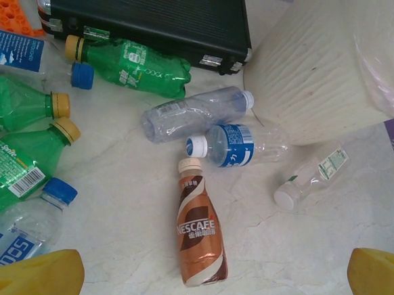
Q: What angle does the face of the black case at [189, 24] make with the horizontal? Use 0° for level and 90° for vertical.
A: 1°
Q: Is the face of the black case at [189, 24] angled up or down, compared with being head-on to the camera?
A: Up
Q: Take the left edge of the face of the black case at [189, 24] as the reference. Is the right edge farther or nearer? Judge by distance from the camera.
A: Farther
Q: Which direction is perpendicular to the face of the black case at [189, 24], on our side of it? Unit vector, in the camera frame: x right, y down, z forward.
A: [0.38, -0.29, -0.88]
